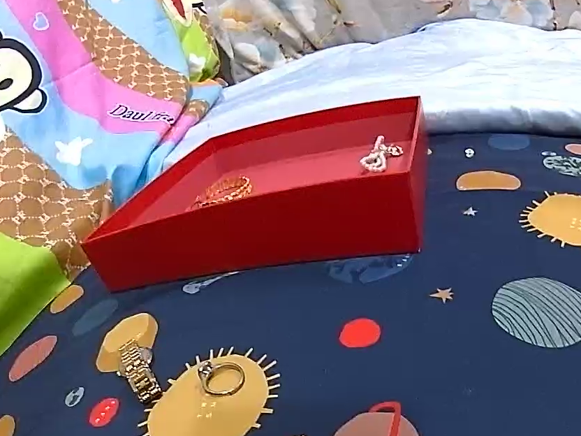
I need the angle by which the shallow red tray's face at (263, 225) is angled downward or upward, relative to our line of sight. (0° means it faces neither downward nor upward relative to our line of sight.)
31° down.
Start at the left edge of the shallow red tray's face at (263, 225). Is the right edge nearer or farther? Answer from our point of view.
Nearer.
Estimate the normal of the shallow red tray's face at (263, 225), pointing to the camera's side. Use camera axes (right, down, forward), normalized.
(-0.27, 0.47, -0.84)
